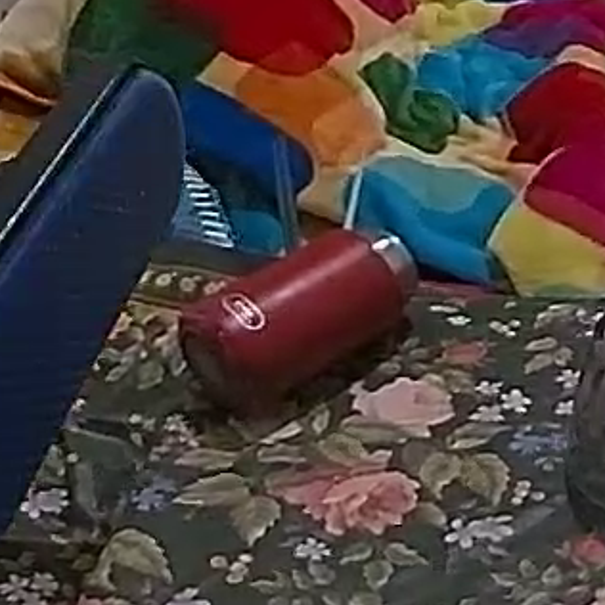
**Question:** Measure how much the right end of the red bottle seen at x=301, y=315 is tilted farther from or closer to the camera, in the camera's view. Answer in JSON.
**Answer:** {"direction": "farther", "degrees": 27}

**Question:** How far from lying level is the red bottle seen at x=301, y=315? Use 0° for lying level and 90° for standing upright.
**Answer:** 1 deg

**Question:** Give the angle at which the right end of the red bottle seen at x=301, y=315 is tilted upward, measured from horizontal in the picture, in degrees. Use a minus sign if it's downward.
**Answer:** 29

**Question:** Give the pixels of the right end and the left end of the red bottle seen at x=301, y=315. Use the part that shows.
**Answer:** x=411, y=254 and x=190, y=374

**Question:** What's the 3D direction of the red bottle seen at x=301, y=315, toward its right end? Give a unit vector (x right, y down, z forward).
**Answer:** (0.77, -0.45, 0.46)

